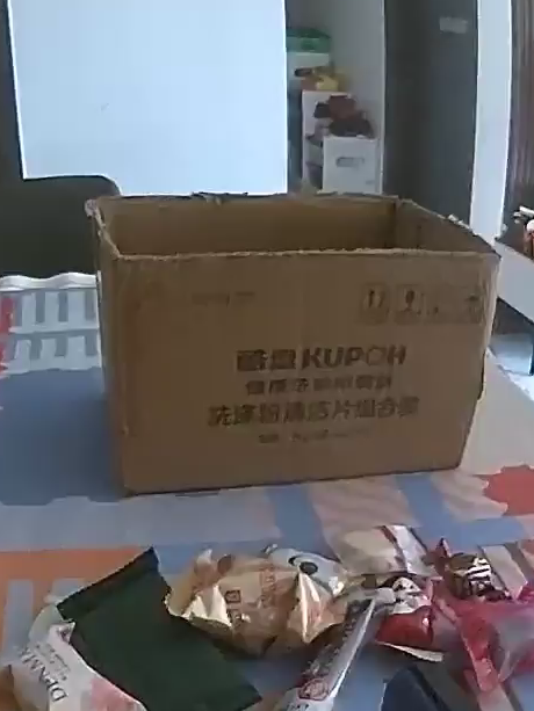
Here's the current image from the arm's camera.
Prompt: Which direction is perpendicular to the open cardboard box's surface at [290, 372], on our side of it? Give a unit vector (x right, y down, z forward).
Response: (0.24, 0.43, -0.87)

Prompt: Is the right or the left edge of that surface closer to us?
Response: left

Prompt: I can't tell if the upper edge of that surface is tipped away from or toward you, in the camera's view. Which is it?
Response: toward

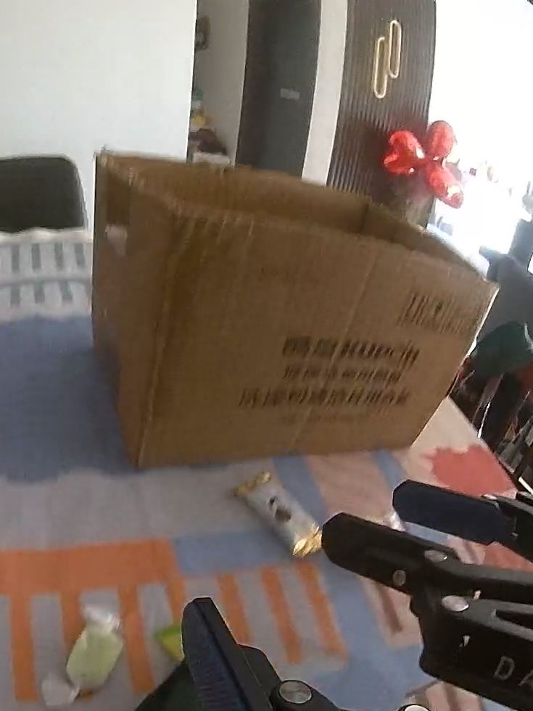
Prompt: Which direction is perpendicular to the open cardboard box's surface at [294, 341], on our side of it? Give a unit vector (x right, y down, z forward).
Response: (0.41, 0.58, -0.70)

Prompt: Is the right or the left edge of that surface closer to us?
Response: left

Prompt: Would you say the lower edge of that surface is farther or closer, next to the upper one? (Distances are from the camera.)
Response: farther

